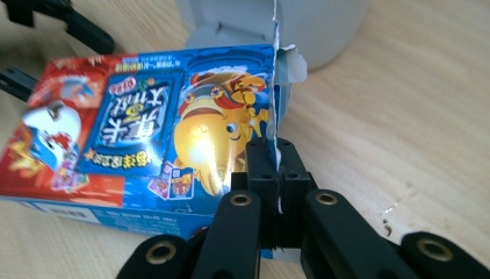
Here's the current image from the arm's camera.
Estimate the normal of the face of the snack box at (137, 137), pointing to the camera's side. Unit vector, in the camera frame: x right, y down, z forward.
x=-0.14, y=-0.37, z=-0.92
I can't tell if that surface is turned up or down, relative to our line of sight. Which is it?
up
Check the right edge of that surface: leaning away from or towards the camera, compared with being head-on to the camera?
towards
